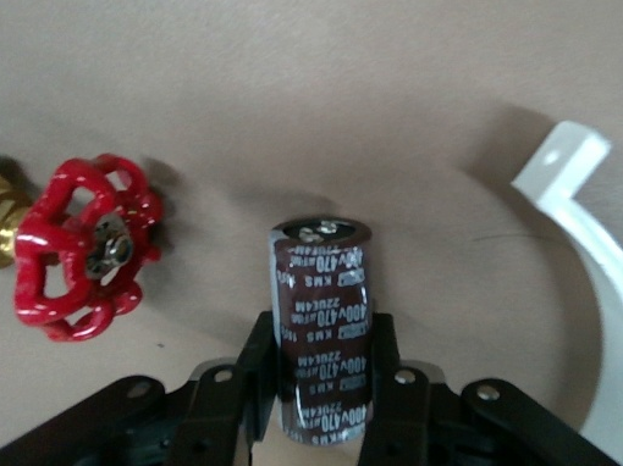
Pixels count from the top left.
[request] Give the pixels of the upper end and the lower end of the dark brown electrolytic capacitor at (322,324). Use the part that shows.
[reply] (317,217) and (329,444)
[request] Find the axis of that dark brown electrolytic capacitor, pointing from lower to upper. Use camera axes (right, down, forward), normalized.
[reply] (-0.06, -0.98, -0.20)
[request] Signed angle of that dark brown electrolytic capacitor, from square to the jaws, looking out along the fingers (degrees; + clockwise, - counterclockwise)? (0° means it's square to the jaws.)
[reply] -1
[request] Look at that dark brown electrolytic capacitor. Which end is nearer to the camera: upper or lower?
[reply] The upper end.
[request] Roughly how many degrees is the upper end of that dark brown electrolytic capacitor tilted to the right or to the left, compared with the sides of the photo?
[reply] To the left by 3°.
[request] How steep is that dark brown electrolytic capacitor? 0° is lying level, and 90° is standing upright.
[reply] 6°.
